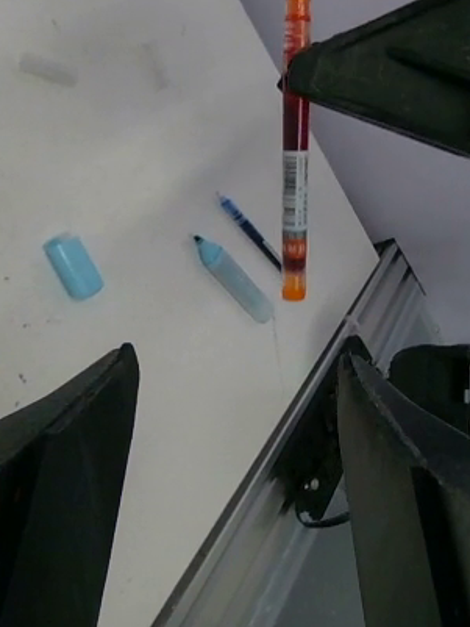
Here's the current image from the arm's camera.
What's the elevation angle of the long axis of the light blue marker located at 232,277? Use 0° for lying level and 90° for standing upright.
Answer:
1°
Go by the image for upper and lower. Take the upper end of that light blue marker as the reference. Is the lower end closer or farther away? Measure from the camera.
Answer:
farther away
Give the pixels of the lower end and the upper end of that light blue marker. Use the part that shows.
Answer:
270,318 and 194,236
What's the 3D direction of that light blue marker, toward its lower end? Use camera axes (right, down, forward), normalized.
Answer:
[0.61, 0.64, 0.47]
